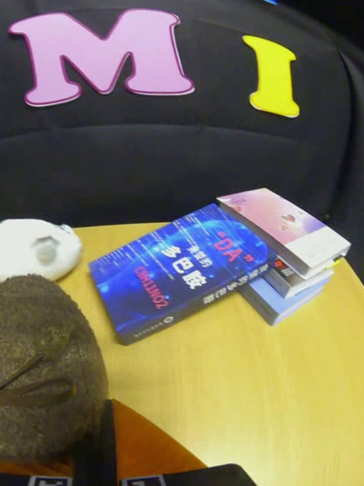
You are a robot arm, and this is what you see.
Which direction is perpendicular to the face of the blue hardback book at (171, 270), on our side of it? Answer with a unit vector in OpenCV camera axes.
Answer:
(-0.15, -0.70, -0.70)
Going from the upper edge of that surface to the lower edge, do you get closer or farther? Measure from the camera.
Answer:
closer
